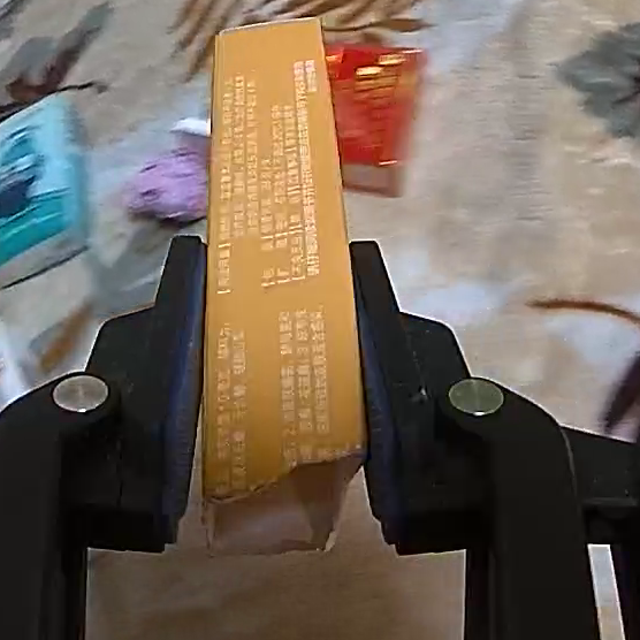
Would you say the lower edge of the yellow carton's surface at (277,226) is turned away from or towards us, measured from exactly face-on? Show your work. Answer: Normal (right, down, forward): x=-0.05, y=-0.52, z=-0.85
Result: Towards us.
